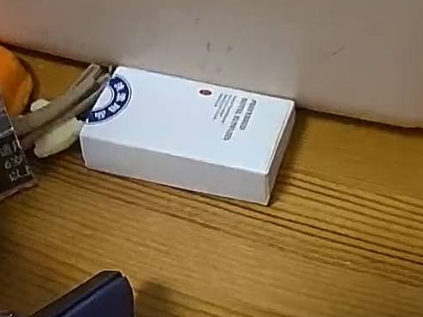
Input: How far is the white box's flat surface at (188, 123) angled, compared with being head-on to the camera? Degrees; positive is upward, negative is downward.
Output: 41
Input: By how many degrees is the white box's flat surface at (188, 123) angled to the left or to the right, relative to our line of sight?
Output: To the left by 8°.
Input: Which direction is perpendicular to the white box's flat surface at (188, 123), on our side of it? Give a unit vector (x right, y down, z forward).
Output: x=-0.08, y=-0.61, z=-0.79
